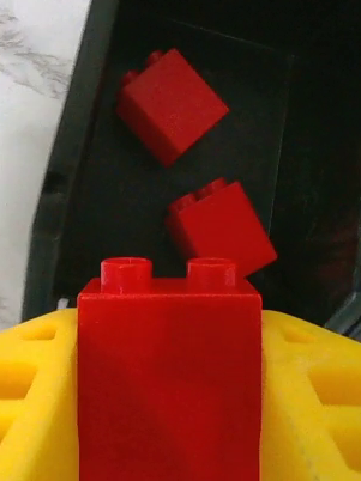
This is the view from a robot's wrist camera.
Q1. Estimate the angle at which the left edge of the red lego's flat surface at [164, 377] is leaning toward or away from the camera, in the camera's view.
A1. 0°

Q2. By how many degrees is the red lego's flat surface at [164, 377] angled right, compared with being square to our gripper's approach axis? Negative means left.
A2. 1

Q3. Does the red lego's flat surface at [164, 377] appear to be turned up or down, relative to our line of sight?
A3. down

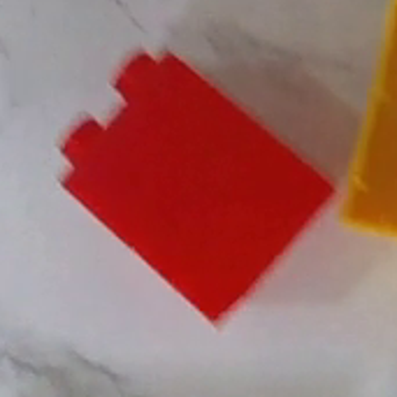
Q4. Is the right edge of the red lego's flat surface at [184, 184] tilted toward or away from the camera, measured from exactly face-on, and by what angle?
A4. toward the camera by 11°

